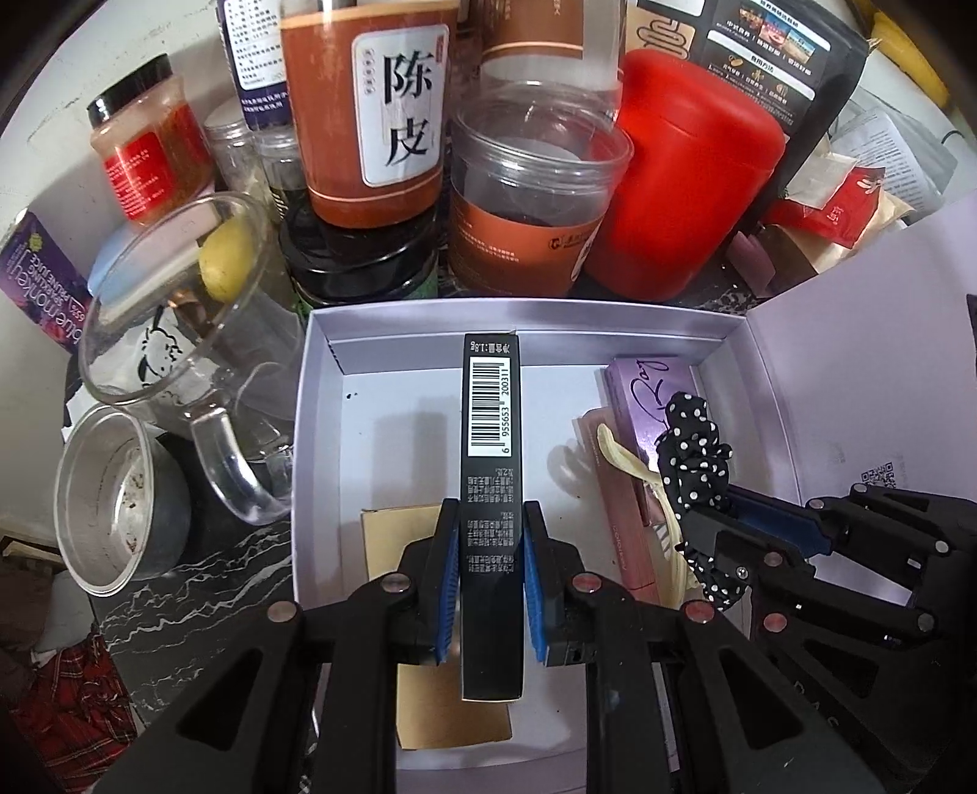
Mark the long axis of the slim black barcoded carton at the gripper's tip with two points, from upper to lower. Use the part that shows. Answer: <494, 333> and <486, 701>
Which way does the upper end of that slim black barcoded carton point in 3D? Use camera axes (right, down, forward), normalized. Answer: [0.02, -0.96, 0.29]
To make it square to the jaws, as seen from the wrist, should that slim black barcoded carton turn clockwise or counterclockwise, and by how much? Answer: turn it 1° CCW
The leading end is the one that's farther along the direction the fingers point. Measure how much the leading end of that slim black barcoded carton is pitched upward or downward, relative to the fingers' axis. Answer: 61° up
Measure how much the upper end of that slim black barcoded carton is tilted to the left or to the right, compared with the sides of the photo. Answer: 1° right
